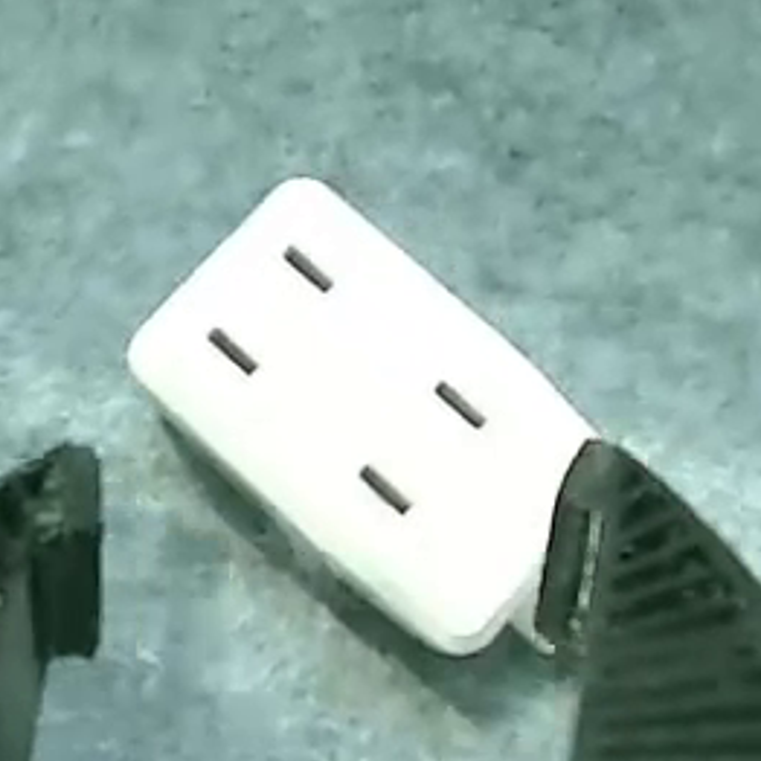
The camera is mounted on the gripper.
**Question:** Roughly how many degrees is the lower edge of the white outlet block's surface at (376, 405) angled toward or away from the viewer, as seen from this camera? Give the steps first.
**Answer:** Normal (right, down, forward): x=0.11, y=-0.13, z=-0.98
Result: Toward the viewer by 7 degrees

